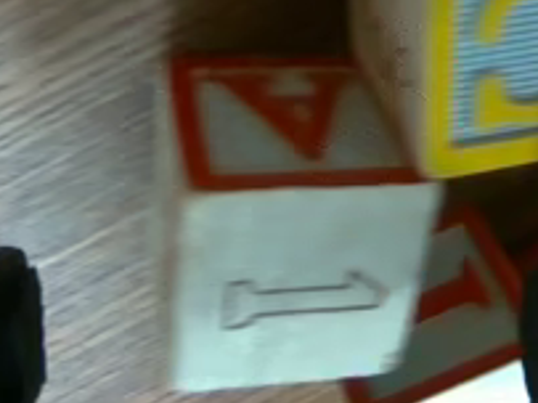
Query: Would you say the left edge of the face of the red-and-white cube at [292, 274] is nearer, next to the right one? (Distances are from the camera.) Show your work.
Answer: Normal (right, down, forward): x=0.18, y=0.62, z=-0.77
Result: yes
